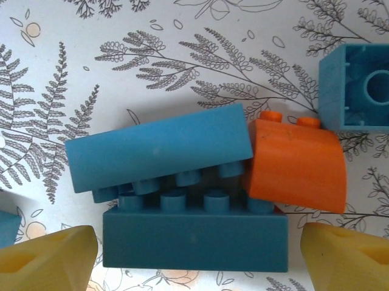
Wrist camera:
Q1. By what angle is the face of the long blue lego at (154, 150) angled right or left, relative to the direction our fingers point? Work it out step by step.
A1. Normal (right, down, forward): x=-0.07, y=-0.02, z=-1.00
Fingers: x=0.00, y=-0.42, z=0.91
Result: left by 4 degrees

